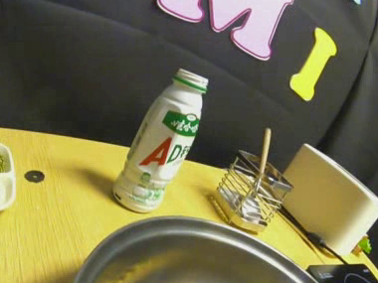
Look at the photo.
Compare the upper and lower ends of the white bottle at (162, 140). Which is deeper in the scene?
The lower end.
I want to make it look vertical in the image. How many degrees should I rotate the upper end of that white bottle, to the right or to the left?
Turn it 27° to the left.
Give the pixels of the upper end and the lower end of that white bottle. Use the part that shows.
(194, 73) and (126, 207)
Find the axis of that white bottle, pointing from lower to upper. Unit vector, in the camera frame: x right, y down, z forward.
[0.44, -0.89, -0.13]
